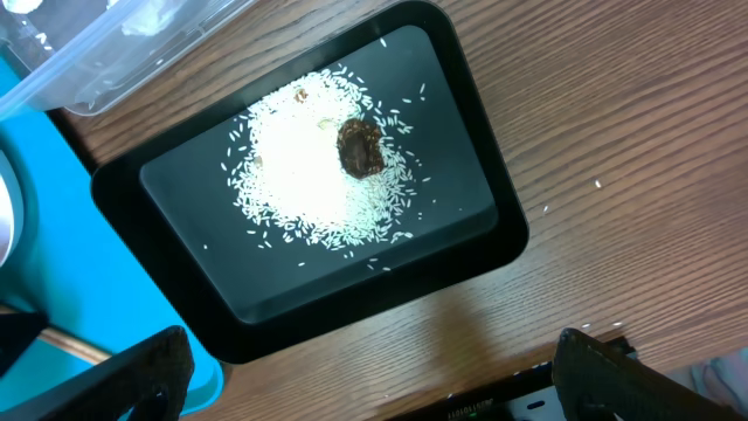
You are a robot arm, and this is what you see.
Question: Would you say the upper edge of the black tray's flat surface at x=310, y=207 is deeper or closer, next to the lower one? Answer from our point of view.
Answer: Closer.

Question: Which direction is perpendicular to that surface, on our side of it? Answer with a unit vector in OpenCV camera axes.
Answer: x=-0.03, y=0.36, z=-0.93

